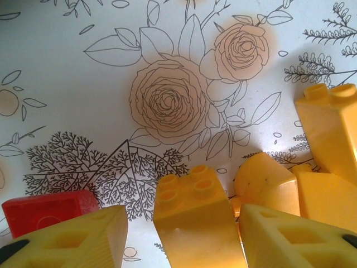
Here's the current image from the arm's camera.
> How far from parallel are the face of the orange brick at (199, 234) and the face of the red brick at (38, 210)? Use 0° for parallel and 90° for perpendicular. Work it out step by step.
Normal (right, down, forward): x=0.05, y=0.22, z=-0.97
Other normal: x=0.09, y=0.35, z=-0.93
Result: 8 degrees
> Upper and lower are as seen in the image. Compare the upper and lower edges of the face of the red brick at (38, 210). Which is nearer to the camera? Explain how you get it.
Normal (right, down, forward): x=0.09, y=0.35, z=-0.93
Result: upper
